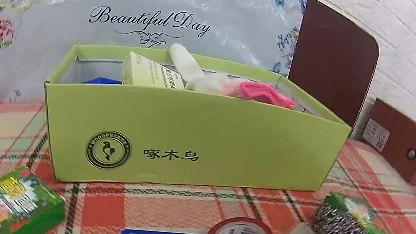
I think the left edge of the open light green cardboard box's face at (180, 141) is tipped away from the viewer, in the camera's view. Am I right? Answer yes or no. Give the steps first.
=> Normal (right, down, forward): (0.27, 0.44, -0.86)
Result: No.
